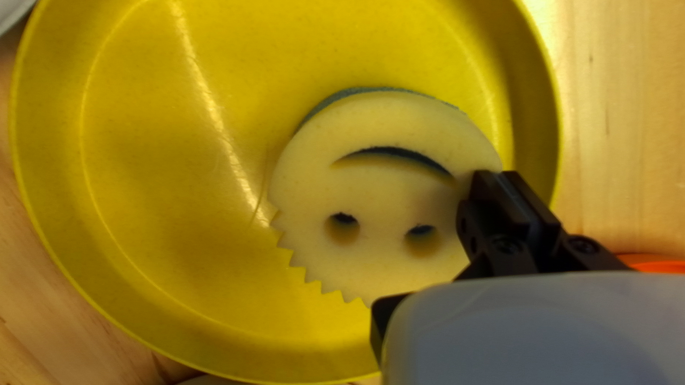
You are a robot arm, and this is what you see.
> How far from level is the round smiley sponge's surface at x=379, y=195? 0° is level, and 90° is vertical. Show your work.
Normal (right, down, forward): [-0.06, 0.46, -0.89]
Up: [0.07, 0.41, -0.91]
Result: 8°
